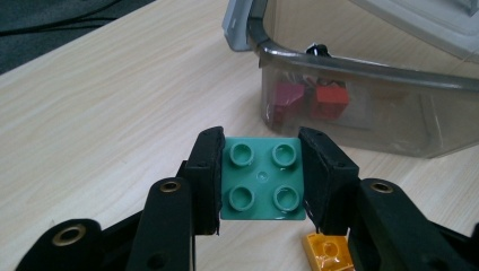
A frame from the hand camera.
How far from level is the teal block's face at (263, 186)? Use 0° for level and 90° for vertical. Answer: 8 degrees.
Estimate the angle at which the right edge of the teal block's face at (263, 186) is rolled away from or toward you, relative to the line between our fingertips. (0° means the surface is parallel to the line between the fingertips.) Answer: 1 degree away.
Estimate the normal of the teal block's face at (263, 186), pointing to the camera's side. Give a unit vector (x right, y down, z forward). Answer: (0.02, -0.32, -0.95)
